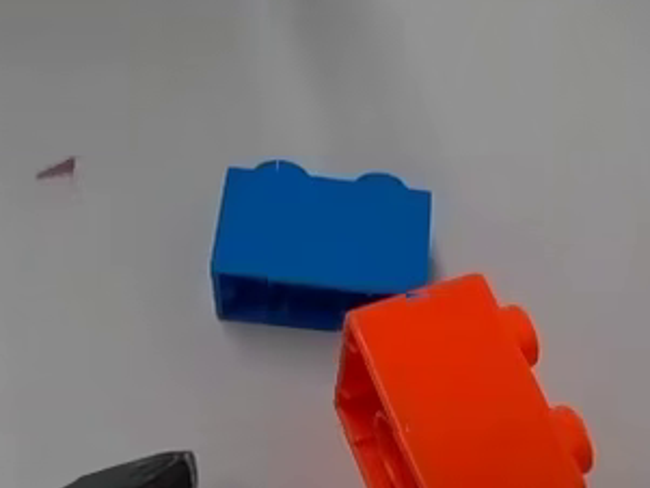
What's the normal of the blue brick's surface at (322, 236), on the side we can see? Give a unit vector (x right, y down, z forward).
[0.09, -0.52, -0.85]
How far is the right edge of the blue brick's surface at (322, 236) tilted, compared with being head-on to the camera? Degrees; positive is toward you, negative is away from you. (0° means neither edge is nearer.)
-6
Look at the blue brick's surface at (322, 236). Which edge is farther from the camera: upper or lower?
The upper edge
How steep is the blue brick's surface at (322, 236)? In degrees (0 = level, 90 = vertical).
3 degrees
